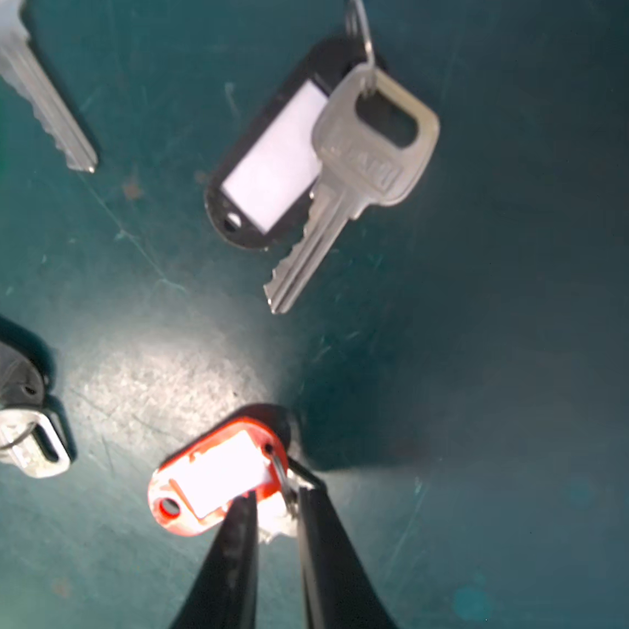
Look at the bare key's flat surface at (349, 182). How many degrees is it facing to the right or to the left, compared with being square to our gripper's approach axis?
5 degrees left
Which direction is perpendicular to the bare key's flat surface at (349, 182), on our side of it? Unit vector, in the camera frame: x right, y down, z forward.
(0.02, 0.37, -0.93)
